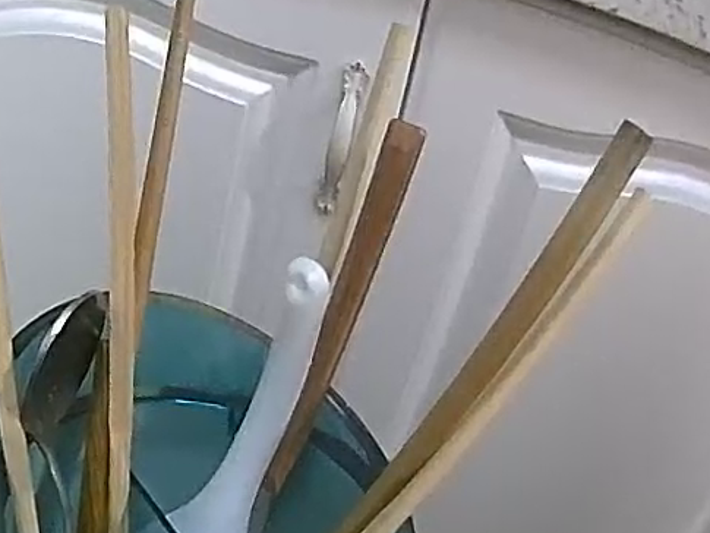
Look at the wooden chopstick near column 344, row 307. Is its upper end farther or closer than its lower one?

Closer.

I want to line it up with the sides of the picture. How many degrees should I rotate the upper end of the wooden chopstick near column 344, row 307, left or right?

Turn it 20° left.

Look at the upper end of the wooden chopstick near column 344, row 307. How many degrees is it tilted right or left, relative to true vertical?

5° right.

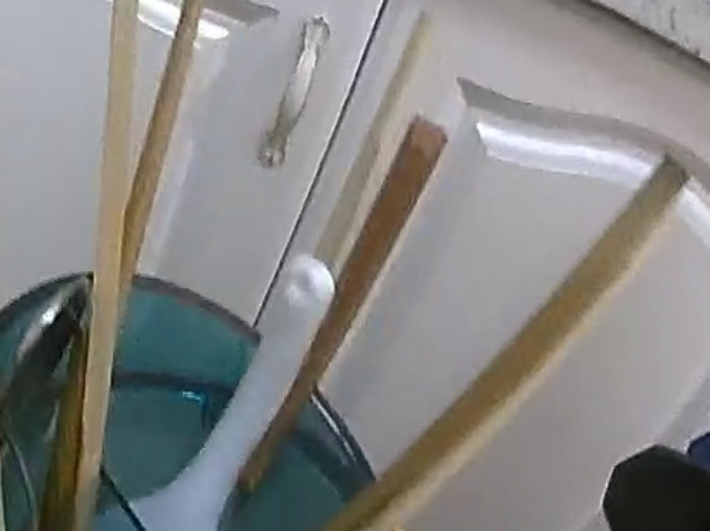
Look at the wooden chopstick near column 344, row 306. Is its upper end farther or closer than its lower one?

Closer.

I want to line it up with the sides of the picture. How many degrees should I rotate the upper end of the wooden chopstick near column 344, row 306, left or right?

Turn it 27° left.

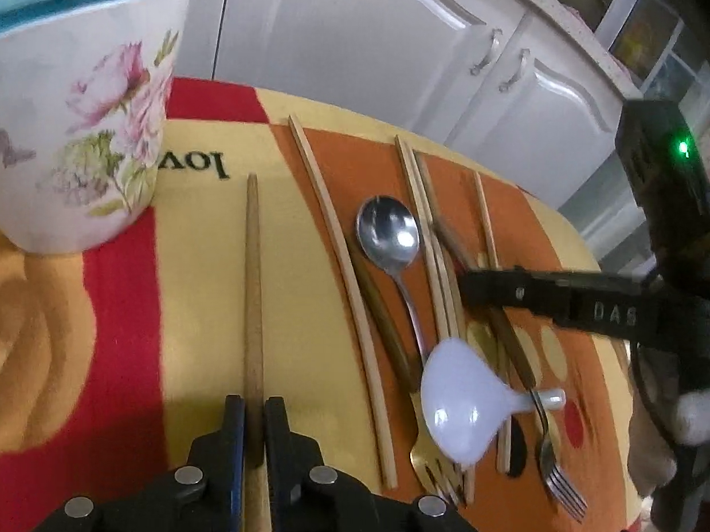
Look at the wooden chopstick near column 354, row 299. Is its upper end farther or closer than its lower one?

Farther.

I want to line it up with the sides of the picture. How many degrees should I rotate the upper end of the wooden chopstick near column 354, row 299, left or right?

Turn it 15° right.

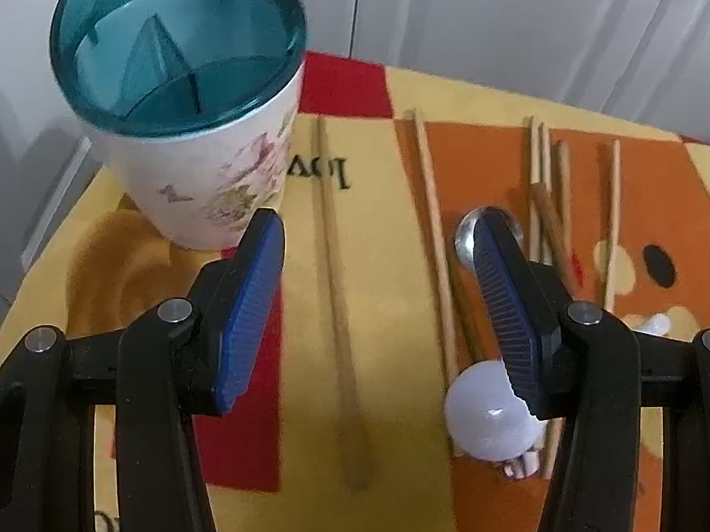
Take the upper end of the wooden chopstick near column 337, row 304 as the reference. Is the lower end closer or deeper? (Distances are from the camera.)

Closer.

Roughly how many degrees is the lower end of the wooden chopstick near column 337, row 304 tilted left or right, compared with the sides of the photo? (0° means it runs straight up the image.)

6° right.

